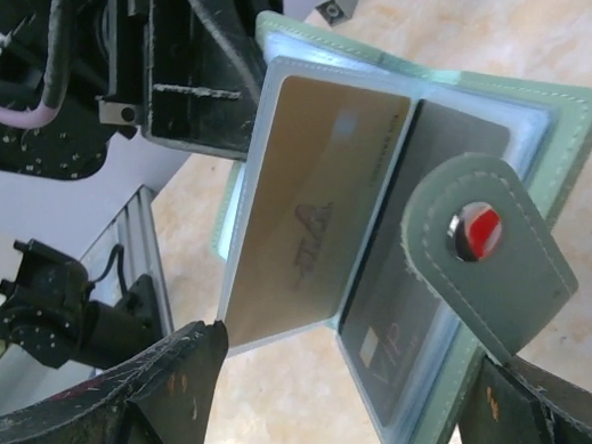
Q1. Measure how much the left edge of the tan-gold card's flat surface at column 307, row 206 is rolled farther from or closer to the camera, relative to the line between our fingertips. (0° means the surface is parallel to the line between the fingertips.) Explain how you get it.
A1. Normal (right, down, forward): (0.50, 0.47, -0.73)
Line between the fingertips: (1.00, 0.00, -0.08)
Result: 34 deg closer to the camera

